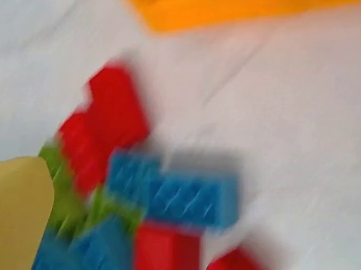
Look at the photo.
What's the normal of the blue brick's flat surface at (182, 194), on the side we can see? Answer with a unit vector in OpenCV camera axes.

x=-0.63, y=0.04, z=-0.77

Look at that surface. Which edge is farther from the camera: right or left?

Left

